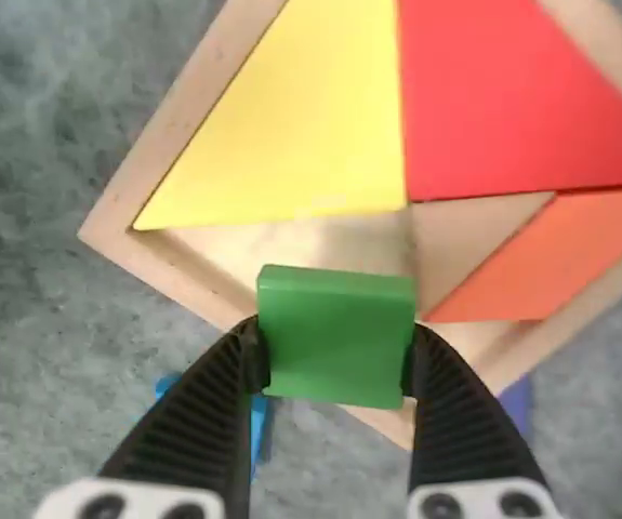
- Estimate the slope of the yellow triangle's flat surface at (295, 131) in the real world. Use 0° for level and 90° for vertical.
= 4 degrees
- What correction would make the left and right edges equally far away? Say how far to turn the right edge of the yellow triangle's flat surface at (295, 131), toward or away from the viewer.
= turn it away from the viewer by 7 degrees
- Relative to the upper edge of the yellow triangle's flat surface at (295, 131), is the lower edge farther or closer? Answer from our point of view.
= farther
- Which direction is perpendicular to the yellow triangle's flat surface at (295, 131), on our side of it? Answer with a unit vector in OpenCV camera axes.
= x=-0.08, y=0.41, z=-0.91
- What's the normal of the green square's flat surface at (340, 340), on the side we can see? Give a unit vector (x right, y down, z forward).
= x=-0.15, y=0.45, z=-0.88
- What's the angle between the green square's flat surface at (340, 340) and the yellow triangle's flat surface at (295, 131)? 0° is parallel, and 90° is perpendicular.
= 5 degrees
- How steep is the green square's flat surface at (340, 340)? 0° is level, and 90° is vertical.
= 3 degrees
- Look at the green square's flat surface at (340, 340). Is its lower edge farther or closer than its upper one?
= farther
